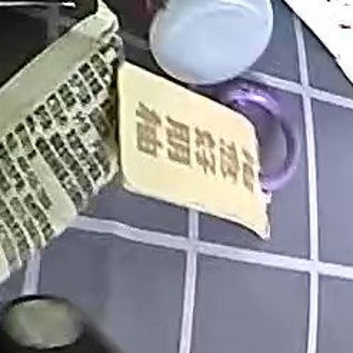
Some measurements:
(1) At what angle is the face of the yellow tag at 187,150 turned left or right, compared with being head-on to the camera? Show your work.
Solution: Normal (right, down, forward): x=0.81, y=-0.24, z=-0.54
Result: 57° right
